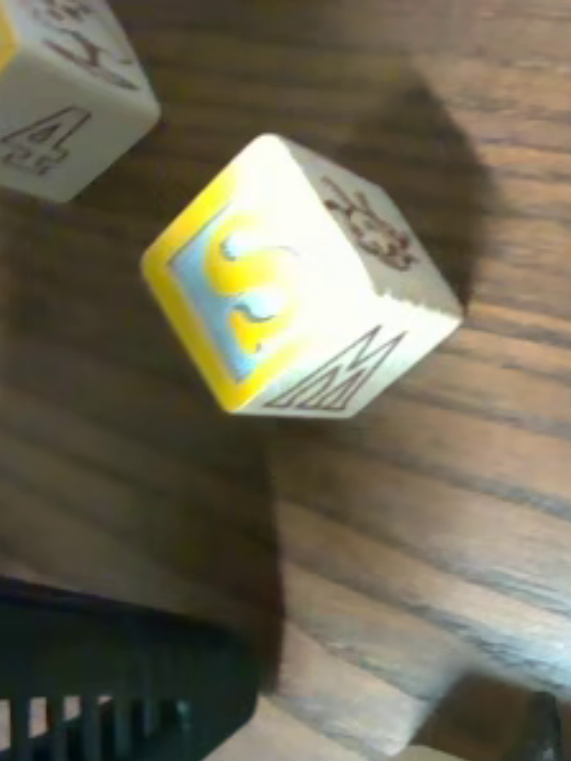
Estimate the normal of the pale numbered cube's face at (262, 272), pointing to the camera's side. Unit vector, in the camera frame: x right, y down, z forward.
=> (-0.60, -0.06, -0.80)
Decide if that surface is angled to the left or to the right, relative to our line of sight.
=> To the left
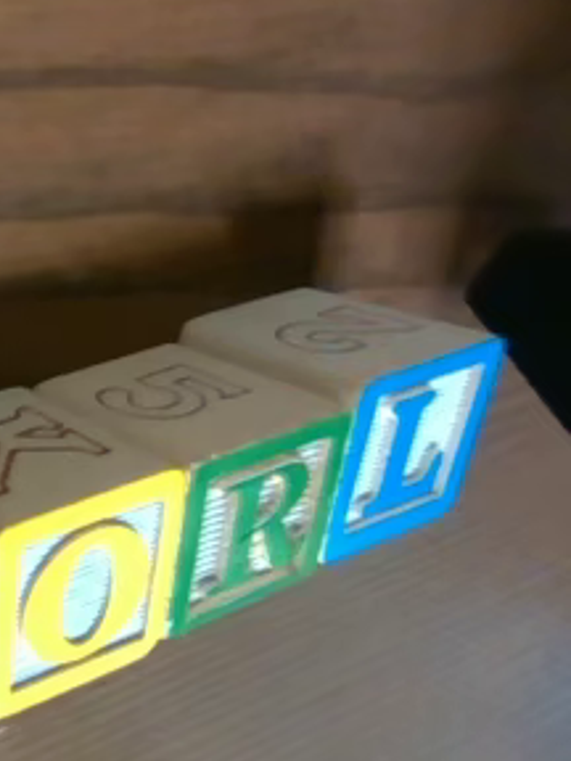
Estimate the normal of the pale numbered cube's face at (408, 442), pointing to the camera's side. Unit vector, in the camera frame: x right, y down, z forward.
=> (0.79, 0.32, -0.53)
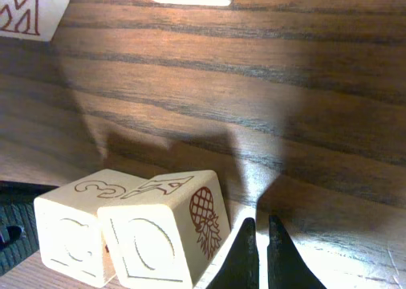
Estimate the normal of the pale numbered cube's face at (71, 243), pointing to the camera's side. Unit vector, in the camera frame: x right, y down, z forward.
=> (-0.46, 0.20, -0.86)
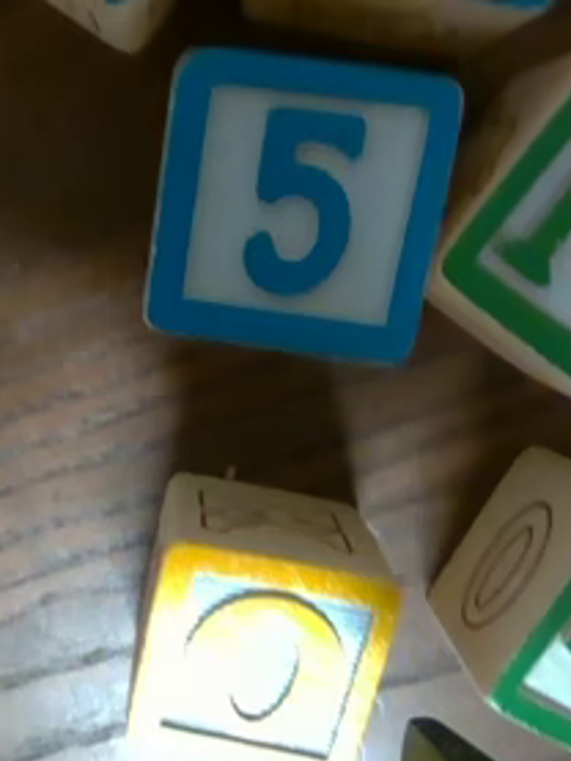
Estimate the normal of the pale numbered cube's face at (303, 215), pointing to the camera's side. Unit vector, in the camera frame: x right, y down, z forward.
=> (0.10, 0.17, -0.98)
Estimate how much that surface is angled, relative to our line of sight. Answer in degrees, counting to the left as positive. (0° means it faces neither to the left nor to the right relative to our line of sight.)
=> -7
